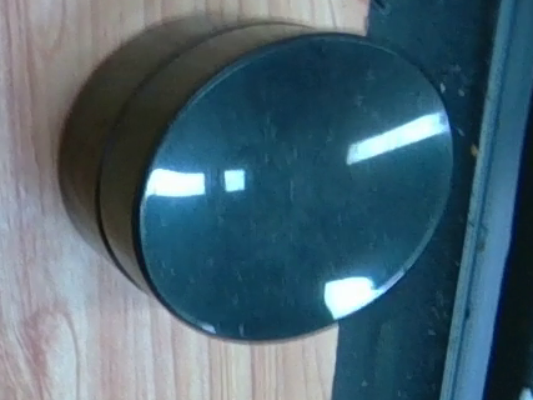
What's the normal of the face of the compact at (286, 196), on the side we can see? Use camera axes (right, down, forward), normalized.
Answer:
[0.50, 0.27, -0.82]
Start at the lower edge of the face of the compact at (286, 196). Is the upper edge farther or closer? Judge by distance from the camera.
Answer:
closer
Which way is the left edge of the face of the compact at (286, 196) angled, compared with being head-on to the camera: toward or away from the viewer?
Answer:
toward
